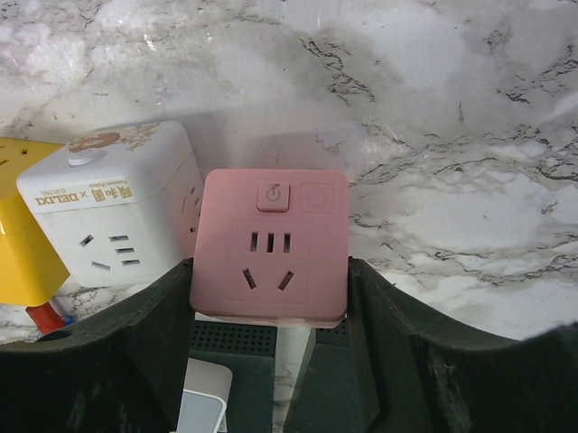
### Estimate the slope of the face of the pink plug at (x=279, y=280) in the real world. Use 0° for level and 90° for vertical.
48°

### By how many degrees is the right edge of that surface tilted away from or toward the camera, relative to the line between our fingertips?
toward the camera by 1°

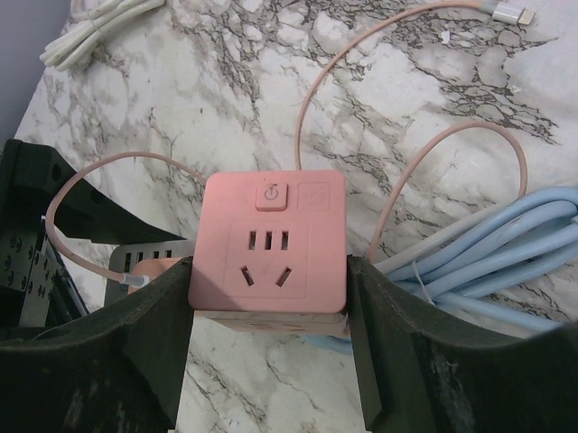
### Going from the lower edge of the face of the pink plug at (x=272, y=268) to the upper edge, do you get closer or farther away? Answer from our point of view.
farther away

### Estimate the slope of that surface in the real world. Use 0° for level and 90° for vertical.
28°

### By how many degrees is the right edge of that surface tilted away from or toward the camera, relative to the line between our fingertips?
toward the camera by 5°

